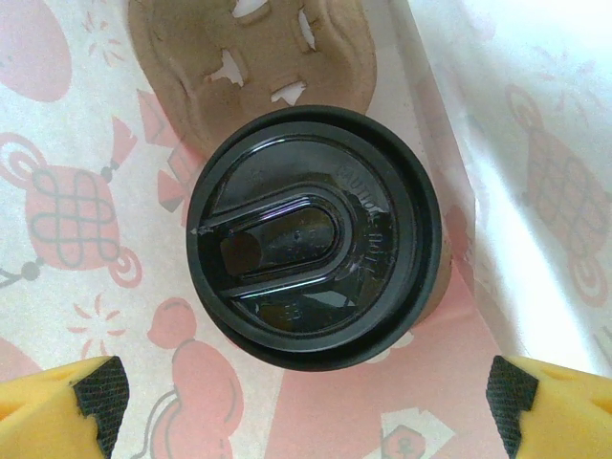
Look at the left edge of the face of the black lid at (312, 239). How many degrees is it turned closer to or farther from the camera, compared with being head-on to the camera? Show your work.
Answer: Normal (right, down, forward): [-0.16, -0.08, -0.98]
Result: 9° farther from the camera
